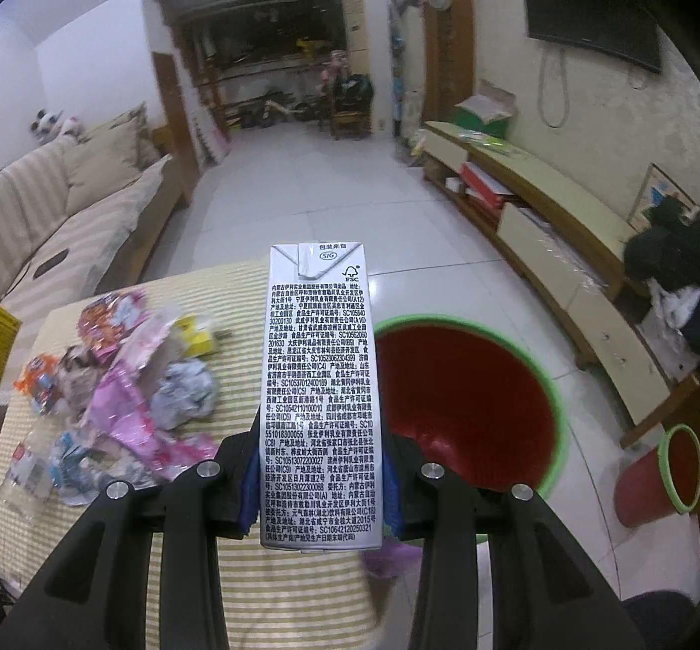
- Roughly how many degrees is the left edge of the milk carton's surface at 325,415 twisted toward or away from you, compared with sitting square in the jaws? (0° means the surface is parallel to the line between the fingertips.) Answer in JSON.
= {"direction": "none", "degrees": 0}
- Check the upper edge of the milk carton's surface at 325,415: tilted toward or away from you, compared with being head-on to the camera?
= away
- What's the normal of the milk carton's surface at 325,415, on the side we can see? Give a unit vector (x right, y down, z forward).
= x=0.09, y=-0.43, z=-0.90
